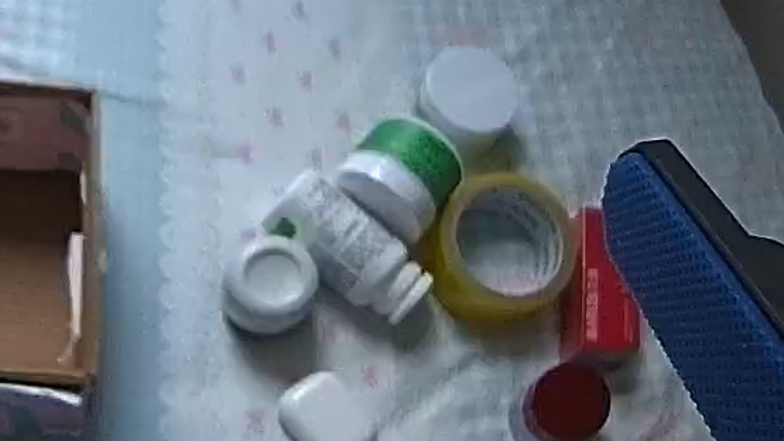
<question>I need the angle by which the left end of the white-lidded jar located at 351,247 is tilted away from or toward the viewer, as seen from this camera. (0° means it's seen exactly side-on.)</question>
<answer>4° toward the viewer.</answer>
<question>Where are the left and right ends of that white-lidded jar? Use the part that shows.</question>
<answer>288,186 and 415,308</answer>
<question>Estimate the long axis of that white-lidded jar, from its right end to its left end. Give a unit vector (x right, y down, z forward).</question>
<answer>[-0.71, -0.70, -0.08]</answer>
